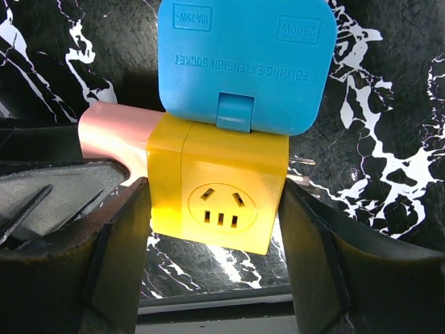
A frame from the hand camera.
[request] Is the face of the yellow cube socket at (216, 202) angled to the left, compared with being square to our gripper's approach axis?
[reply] yep
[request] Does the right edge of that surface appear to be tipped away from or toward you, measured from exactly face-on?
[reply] toward me
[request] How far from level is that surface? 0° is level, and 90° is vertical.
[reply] 1 degree
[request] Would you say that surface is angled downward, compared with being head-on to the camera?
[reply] yep
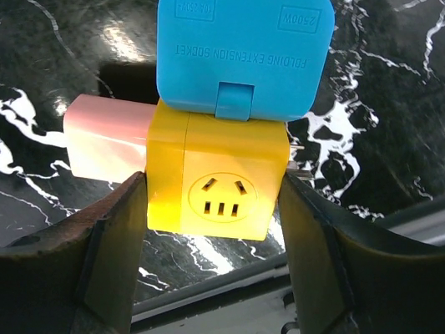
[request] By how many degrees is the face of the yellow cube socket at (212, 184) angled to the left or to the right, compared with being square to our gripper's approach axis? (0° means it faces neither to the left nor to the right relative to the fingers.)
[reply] 4 degrees to the left
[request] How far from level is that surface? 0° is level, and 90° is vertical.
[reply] 6 degrees
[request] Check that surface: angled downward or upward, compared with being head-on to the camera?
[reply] downward
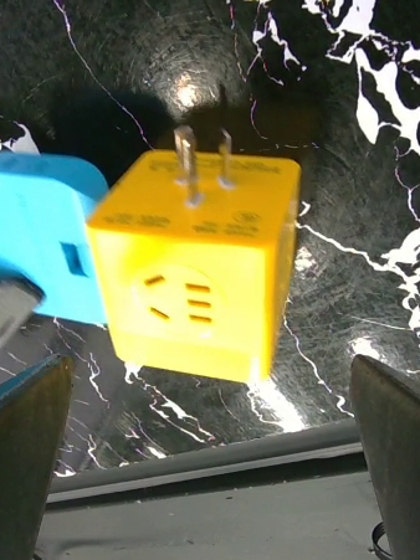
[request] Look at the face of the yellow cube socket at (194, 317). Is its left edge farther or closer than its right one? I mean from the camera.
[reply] farther
